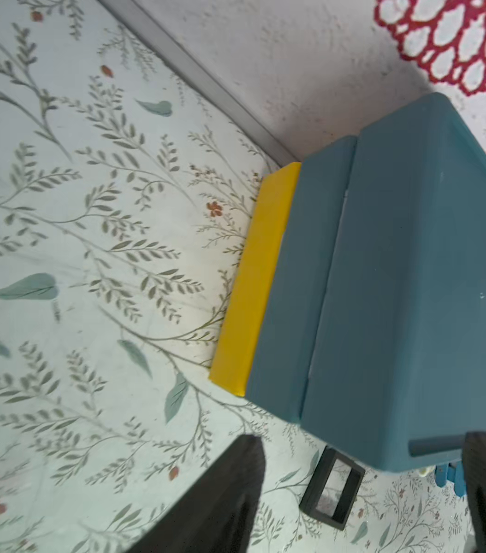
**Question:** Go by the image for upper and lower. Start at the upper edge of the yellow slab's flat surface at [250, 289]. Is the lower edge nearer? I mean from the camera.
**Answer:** yep

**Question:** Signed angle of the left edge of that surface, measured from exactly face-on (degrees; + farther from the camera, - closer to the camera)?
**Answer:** 63

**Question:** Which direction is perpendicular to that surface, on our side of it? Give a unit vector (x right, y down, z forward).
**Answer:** [-0.87, -0.28, -0.40]

